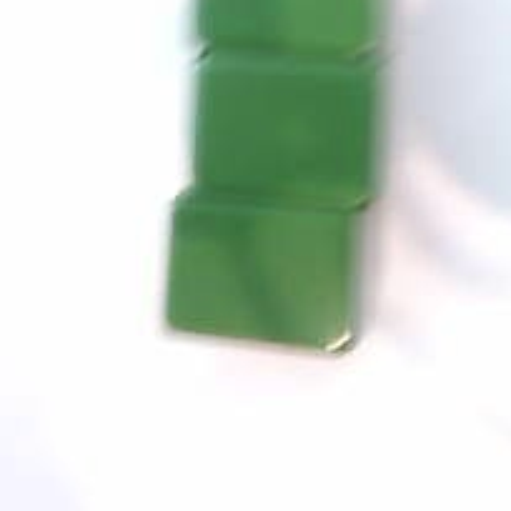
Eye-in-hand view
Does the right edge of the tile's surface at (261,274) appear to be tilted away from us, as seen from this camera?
No

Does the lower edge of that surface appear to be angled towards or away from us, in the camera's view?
Away from us

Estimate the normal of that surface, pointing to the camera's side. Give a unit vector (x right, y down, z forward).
(-0.20, 0.14, -0.97)

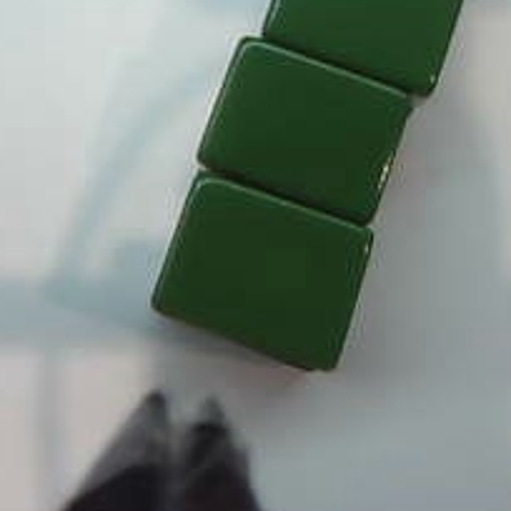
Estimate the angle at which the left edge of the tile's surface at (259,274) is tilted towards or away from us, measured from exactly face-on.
0 degrees

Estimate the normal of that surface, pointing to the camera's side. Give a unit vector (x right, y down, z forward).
(0.00, -0.03, -1.00)

